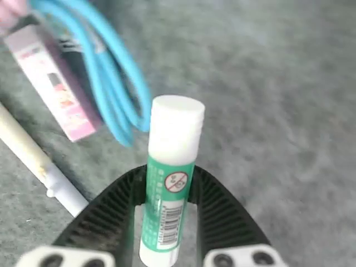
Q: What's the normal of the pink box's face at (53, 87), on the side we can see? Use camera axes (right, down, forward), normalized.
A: [0.05, 0.34, -0.94]
